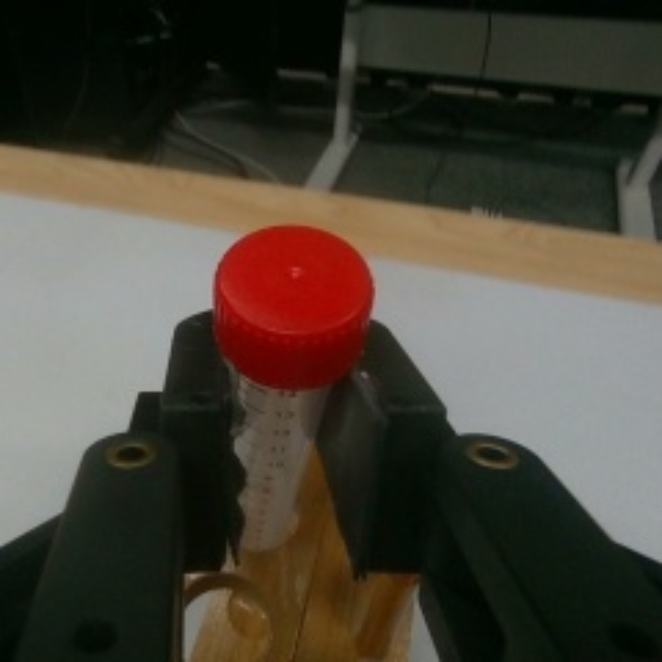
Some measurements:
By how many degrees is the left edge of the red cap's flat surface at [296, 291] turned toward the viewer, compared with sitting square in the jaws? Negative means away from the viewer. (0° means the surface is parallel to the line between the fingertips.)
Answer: 1
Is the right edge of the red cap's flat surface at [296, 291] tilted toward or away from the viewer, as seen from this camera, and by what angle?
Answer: 10 degrees away from the viewer
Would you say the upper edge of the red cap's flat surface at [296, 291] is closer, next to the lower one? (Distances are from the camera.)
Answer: no
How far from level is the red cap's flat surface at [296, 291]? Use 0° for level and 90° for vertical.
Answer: 6 degrees
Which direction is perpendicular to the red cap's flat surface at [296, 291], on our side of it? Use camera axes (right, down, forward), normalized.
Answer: [0.17, -0.66, -0.73]
